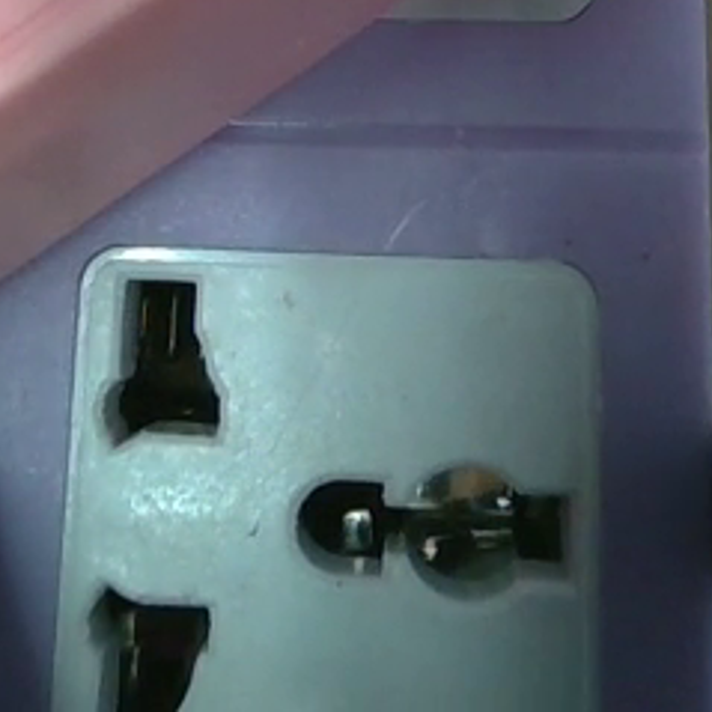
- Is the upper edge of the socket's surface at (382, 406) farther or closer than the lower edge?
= closer
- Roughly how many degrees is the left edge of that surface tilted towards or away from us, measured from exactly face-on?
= away by 4 deg
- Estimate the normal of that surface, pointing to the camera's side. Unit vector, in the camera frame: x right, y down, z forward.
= (-0.09, 0.13, -0.99)
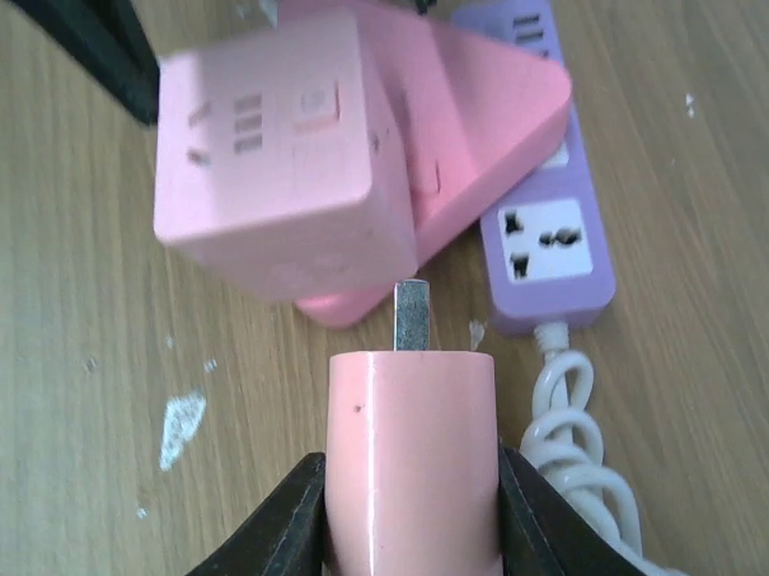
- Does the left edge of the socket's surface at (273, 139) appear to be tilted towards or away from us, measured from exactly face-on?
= away
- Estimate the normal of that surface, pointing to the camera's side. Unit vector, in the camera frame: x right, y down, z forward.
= (-0.22, -0.31, -0.93)
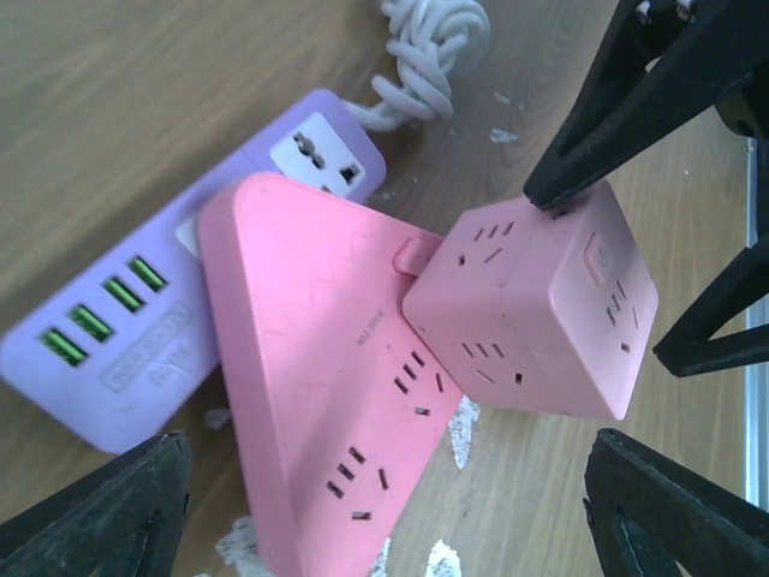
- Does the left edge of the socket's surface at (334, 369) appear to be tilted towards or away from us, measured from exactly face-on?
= towards
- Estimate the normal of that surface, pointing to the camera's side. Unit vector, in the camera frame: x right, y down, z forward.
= (0.65, -0.13, -0.75)
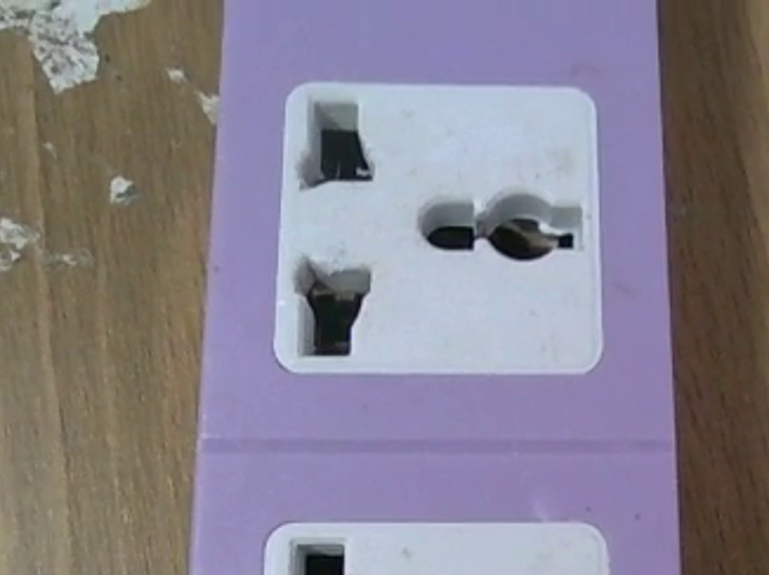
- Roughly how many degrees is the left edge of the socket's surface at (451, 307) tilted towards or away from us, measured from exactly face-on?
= away by 2 deg
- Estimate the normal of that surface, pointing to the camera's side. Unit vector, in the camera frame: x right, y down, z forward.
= (-0.10, -0.46, -0.88)
